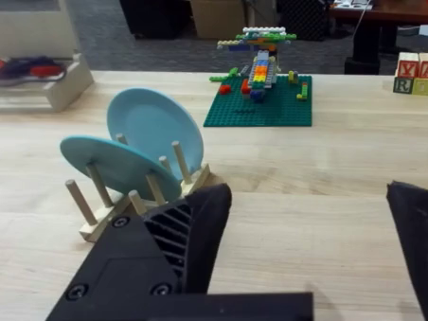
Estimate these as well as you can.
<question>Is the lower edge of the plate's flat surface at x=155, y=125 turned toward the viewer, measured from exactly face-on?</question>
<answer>no</answer>
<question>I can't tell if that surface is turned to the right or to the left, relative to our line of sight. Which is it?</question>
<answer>left</answer>
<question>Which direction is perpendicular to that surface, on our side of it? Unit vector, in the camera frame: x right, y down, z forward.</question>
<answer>x=-0.41, y=0.47, z=-0.78</answer>
